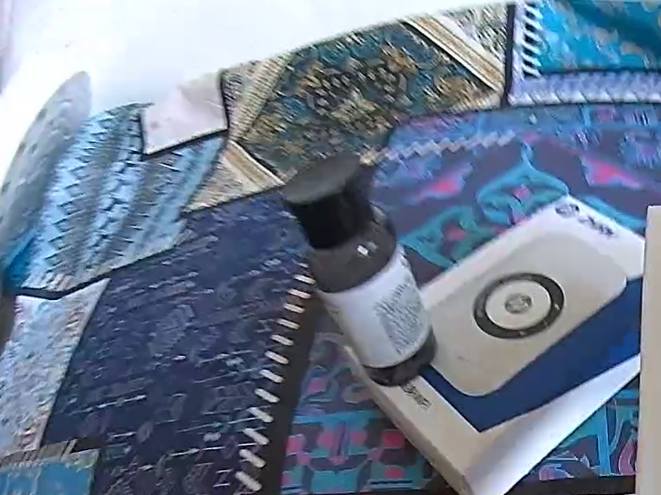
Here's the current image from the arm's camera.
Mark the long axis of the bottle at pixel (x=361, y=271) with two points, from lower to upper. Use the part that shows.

(x=413, y=379) and (x=315, y=162)

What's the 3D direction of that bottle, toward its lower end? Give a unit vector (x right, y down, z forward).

[0.41, 0.79, 0.45]

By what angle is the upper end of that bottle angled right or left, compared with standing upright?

Left by 2 deg

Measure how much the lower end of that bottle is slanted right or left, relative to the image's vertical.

Right by 24 deg

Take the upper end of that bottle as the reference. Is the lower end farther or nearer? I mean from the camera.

Farther

